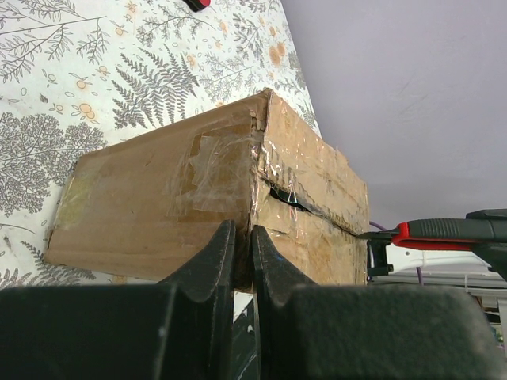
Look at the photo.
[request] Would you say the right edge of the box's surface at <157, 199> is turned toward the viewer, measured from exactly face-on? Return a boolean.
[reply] True
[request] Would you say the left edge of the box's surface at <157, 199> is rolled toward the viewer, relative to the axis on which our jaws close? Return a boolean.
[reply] False
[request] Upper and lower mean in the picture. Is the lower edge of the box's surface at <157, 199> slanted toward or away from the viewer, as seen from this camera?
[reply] Toward.
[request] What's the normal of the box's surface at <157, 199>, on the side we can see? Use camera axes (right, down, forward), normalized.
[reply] (-0.58, -0.35, -0.73)
